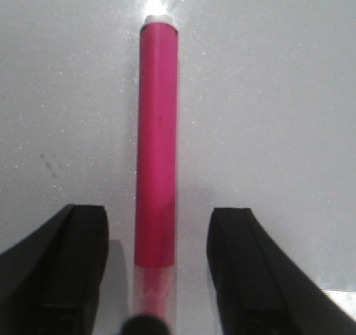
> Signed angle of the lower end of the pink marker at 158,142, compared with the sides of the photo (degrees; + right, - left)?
-2
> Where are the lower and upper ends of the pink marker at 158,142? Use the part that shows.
154,267 and 161,15
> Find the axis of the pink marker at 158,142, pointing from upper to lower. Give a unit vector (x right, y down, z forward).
x=-0.02, y=1.00, z=-0.06
